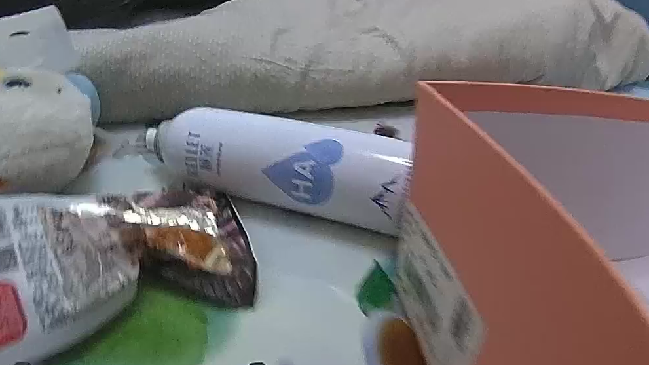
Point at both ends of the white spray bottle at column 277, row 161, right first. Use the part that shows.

column 406, row 195 and column 146, row 133

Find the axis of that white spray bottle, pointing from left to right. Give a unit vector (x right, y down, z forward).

x=0.94, y=0.24, z=-0.25

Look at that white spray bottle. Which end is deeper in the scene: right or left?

Left.

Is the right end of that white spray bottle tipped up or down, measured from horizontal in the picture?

Down.

